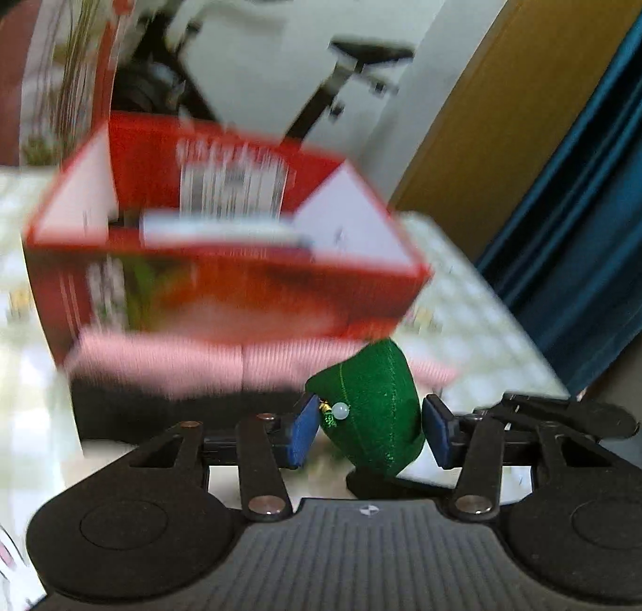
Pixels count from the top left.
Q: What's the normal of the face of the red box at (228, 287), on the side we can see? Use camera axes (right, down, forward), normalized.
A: [0.28, 0.68, -0.68]
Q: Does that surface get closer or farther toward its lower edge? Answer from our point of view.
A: Farther.
